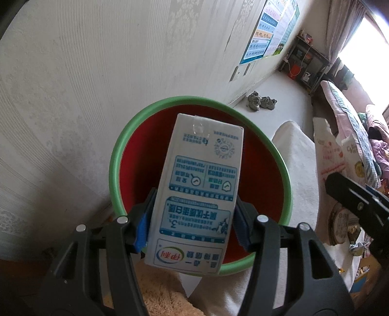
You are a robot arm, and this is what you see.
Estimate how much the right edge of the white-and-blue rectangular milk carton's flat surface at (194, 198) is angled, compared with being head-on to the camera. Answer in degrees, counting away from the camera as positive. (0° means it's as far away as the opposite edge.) 5
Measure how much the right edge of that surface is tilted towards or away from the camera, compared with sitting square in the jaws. 4° away from the camera
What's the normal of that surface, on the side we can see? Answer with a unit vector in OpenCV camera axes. x=0.08, y=-0.24, z=-0.97
